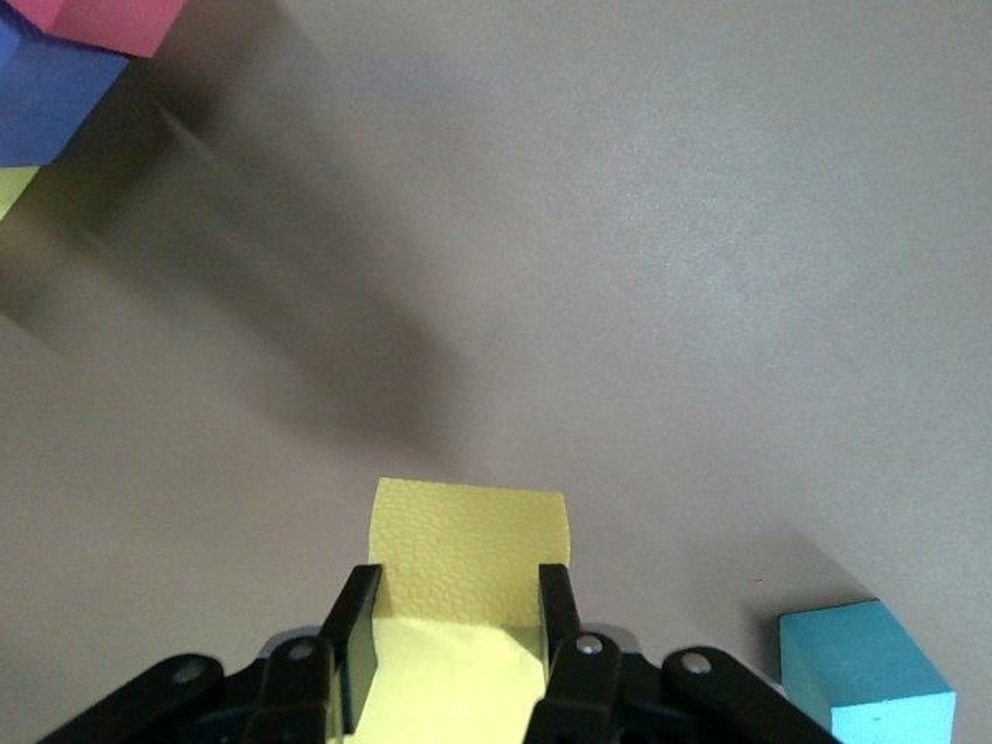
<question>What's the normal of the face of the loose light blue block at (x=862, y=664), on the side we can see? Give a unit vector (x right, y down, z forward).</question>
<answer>x=-0.22, y=-0.89, z=-0.40</answer>
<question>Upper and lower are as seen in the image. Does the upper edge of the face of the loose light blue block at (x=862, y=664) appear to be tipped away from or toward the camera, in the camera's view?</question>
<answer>Away</answer>
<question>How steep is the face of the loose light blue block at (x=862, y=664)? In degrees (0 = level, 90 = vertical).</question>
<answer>88 deg</answer>
